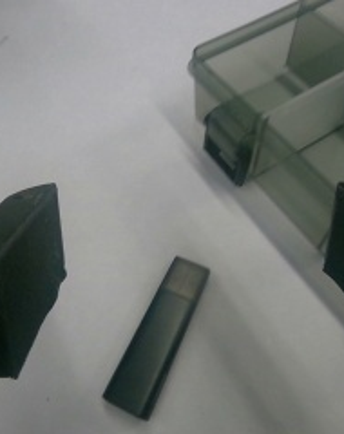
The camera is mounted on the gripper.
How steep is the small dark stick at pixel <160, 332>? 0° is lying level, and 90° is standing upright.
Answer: 1 deg.
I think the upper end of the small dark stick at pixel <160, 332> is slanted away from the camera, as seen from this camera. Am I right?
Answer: Yes.
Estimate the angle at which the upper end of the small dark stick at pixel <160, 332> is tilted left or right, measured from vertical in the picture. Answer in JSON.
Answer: {"direction": "right", "degrees": 24}
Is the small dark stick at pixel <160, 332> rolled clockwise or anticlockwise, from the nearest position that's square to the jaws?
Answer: Clockwise.
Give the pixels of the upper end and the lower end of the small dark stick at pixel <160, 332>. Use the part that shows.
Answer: <191, 261> and <125, 410>
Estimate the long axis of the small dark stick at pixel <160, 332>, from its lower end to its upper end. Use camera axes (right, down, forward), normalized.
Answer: (0.40, -0.80, 0.45)
